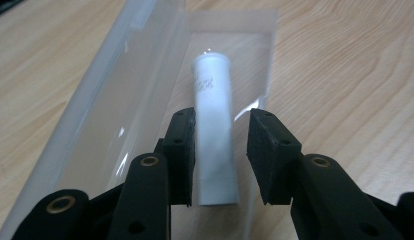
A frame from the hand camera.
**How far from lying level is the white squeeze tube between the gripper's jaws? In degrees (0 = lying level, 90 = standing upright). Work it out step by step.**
Ends: upper (x=211, y=52); lower (x=217, y=204)
Axis, lower to upper (right, down, forward): (-0.02, -0.94, 0.34)
Up: (-0.17, -0.44, -0.88)
Result: 7 deg

